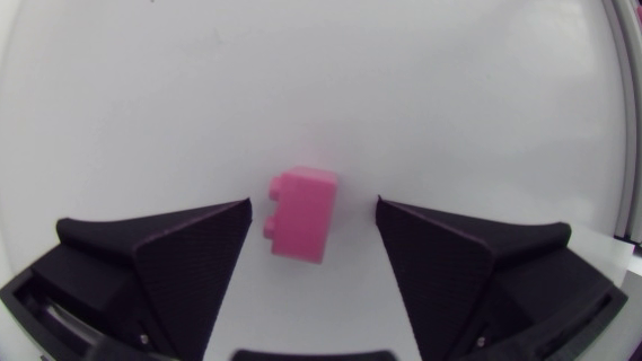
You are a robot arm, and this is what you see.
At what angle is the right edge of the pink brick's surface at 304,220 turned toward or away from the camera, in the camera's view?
5 deg toward.
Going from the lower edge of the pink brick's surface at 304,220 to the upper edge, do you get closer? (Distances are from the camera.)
Yes.
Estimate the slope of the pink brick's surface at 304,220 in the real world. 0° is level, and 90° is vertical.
2 deg.
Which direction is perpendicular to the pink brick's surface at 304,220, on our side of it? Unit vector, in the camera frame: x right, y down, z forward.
(-0.02, 0.15, -0.99)
